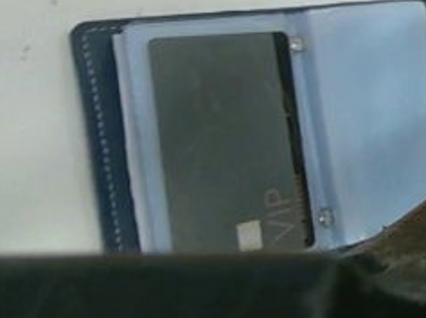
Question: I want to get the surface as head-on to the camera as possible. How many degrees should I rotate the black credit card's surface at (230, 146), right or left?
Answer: turn it left by 23 degrees

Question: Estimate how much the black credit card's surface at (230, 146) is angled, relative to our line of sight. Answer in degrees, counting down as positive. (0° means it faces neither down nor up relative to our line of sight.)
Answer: -5

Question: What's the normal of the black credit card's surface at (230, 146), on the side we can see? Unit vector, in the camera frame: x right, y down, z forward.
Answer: (0.38, -0.07, -0.92)

